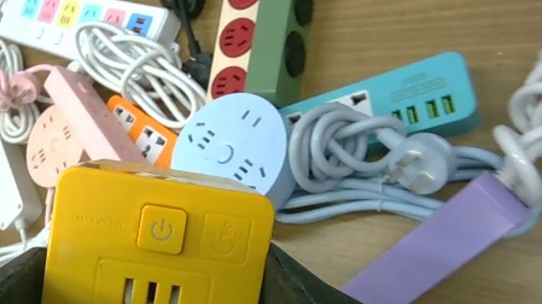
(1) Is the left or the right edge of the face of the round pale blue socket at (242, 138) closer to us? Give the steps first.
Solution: Normal (right, down, forward): x=-0.44, y=-0.33, z=-0.83
Result: Right.
